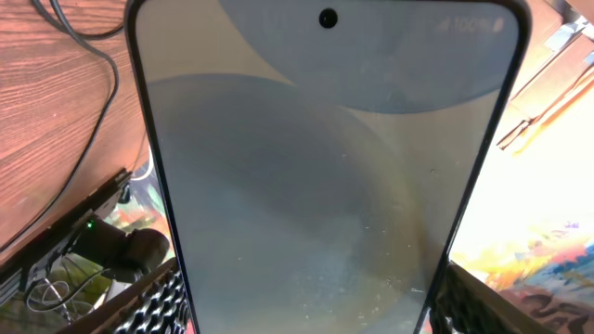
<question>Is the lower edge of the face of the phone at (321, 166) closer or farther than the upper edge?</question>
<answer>farther</answer>
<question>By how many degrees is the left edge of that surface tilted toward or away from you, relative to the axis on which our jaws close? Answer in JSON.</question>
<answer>{"direction": "away", "degrees": 2}</answer>
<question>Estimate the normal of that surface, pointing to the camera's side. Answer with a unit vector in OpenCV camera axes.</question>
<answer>x=-0.04, y=0.43, z=-0.90</answer>
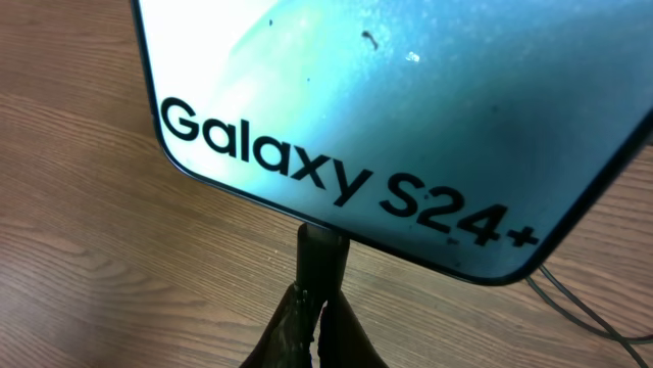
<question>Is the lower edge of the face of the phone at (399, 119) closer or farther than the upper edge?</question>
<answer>farther</answer>
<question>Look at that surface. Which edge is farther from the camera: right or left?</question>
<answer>left</answer>
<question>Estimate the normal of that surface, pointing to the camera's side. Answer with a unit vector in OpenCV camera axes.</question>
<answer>x=-0.33, y=0.49, z=-0.81</answer>
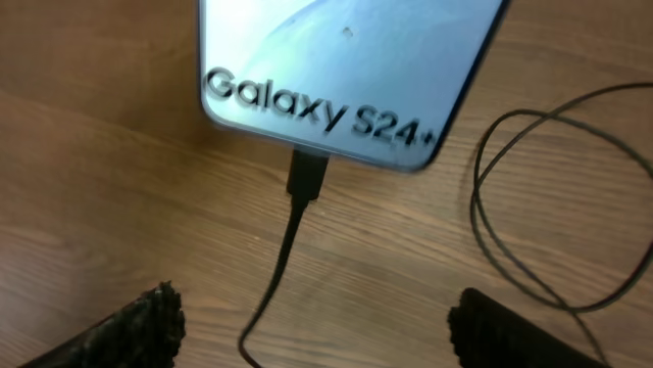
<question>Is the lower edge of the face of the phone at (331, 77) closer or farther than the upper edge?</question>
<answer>farther</answer>
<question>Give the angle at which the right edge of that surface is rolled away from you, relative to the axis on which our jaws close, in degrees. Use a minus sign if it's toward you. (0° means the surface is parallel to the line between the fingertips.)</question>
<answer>-8</answer>
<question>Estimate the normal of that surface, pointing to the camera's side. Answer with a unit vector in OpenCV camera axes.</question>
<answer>x=-0.14, y=0.52, z=-0.84</answer>
